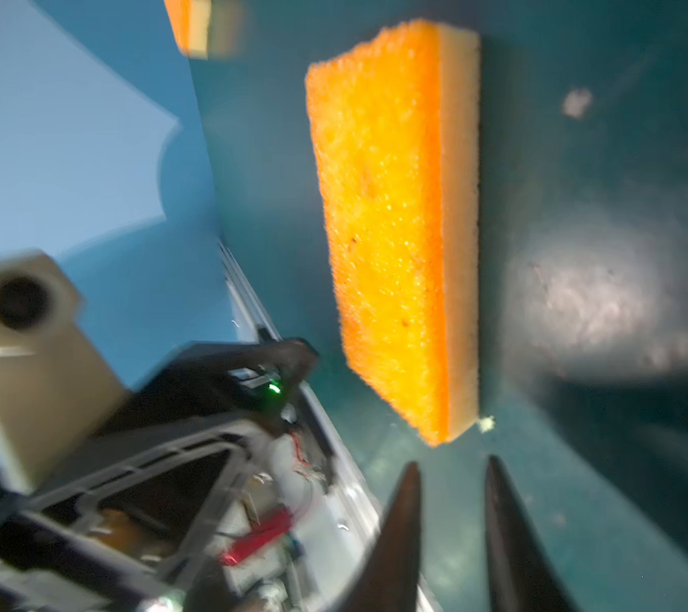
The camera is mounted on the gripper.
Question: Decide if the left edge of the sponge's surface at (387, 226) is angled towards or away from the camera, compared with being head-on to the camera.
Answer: Away from the camera.

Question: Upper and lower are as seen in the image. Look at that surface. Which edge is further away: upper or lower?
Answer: The lower edge.

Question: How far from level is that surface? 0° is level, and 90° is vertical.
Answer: 1 deg.

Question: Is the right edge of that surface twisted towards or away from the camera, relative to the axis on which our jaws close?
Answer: Towards the camera.

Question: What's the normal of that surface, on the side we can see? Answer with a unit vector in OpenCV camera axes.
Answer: x=-0.89, y=0.29, z=-0.37

